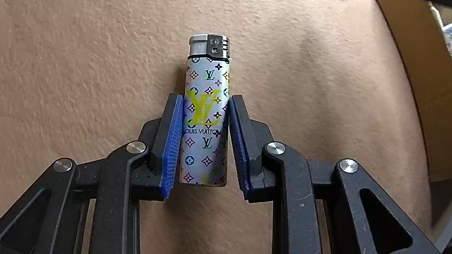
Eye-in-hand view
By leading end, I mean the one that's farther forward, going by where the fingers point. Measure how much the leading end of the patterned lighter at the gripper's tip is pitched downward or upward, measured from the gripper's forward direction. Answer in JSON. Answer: {"direction": "up", "degrees": 47}
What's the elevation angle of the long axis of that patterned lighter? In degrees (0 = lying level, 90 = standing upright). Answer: 1 degree
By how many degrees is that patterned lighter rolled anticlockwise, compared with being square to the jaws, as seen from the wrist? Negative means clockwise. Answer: -3
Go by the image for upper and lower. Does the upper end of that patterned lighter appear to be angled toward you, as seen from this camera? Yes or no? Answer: No
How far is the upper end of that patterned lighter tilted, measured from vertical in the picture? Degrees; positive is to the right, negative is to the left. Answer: 2
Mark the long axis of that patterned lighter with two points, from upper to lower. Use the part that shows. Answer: (208, 34) and (202, 186)
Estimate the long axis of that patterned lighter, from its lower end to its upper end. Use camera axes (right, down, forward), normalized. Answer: x=0.01, y=-0.99, z=0.11
